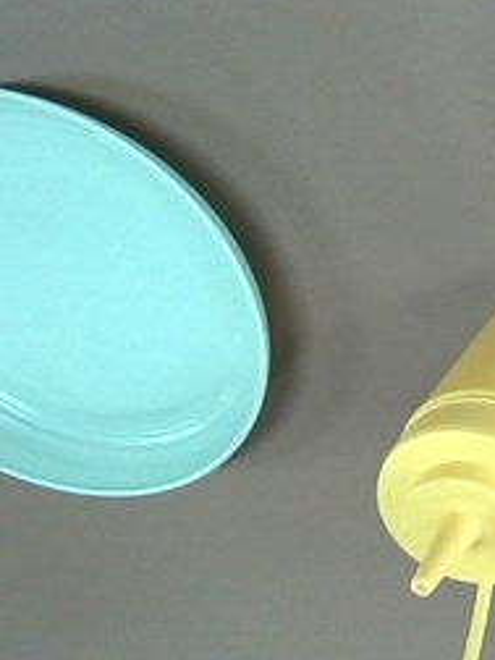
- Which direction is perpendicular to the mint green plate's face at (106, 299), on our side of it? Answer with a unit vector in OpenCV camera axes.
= (-0.49, 0.43, -0.76)
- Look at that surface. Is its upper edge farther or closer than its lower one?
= Closer.
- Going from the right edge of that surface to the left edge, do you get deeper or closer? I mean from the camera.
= Deeper.
